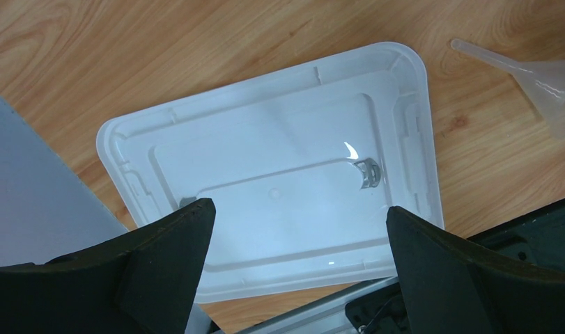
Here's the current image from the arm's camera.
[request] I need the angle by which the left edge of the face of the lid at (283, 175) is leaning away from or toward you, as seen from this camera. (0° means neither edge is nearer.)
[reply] 9° away from me
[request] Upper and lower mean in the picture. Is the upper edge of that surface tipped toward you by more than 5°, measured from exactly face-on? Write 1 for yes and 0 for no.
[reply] 1
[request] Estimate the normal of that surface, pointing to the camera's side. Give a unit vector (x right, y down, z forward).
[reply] x=-0.14, y=0.39, z=-0.91
